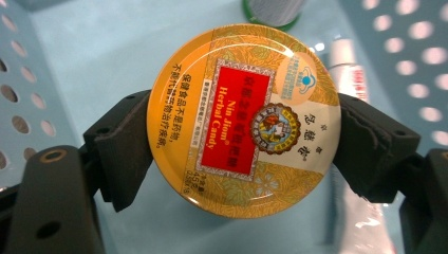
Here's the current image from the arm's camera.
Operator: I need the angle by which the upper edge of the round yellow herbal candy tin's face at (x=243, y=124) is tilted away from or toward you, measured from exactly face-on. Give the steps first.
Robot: Normal (right, down, forward): x=0.03, y=0.01, z=-1.00
Result: 0 degrees
